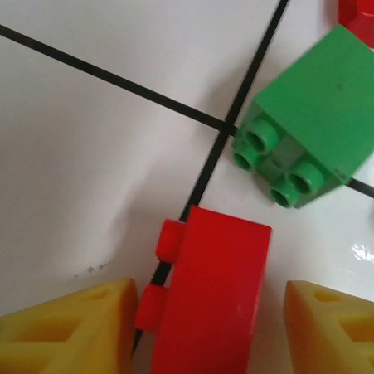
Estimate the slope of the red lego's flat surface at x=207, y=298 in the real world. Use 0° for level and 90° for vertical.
10 degrees
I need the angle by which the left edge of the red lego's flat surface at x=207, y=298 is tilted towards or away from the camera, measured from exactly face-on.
away by 2 degrees
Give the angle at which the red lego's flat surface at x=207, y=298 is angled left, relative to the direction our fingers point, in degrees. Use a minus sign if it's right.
2
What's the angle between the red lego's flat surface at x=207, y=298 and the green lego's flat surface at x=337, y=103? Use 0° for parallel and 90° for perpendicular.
9 degrees
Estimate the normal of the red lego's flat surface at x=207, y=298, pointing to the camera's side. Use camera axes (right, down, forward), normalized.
[-0.09, -0.19, -0.98]
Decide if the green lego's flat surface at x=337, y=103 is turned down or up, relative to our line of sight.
up
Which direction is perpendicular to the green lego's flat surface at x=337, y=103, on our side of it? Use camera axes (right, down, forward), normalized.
[0.04, -0.27, -0.96]
